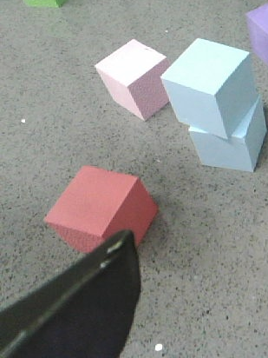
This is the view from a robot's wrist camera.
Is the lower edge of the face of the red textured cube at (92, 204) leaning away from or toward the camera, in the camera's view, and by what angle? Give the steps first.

Normal (right, down, forward): [-0.34, -0.56, -0.76]
Result: Toward the camera by 34 deg.

